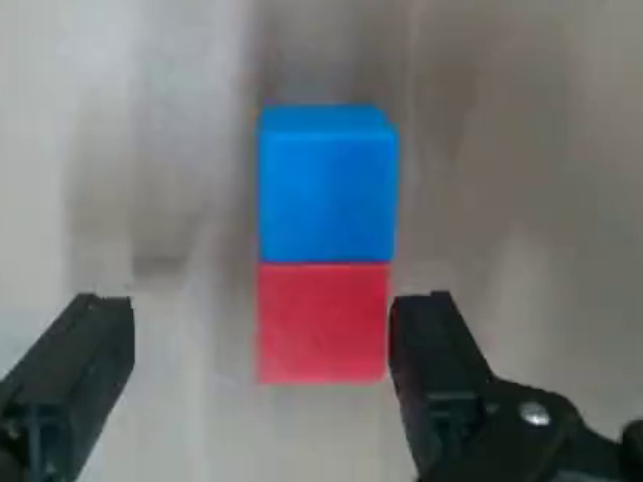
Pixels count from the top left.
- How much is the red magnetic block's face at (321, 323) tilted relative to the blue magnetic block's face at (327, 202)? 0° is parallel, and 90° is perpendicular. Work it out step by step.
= Normal (right, down, forward): x=0.04, y=0.36, z=-0.93
Other normal: x=0.06, y=0.33, z=-0.94
Result: 2 deg.
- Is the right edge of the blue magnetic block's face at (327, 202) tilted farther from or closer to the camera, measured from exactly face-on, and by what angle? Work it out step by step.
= Normal (right, down, forward): x=0.06, y=0.33, z=-0.94
Result: 4 deg farther from the camera.
